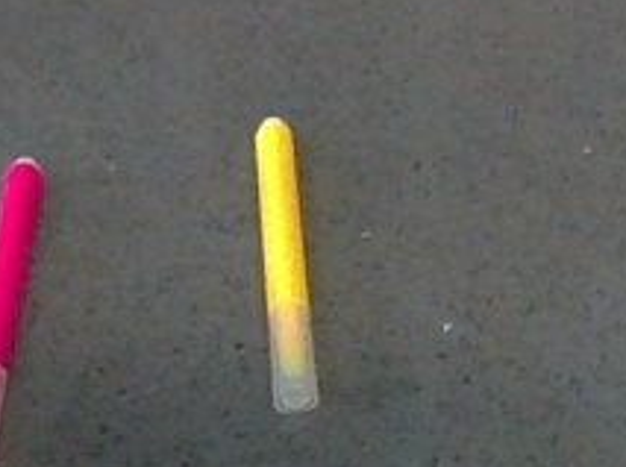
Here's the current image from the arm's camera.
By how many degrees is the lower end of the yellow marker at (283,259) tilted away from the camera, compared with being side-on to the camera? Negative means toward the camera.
-37
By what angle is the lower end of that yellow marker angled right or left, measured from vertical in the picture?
5 degrees right.
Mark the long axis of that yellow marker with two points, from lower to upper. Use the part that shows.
(297,411) and (271,118)
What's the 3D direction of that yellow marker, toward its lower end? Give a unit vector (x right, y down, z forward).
[0.10, 0.79, -0.61]
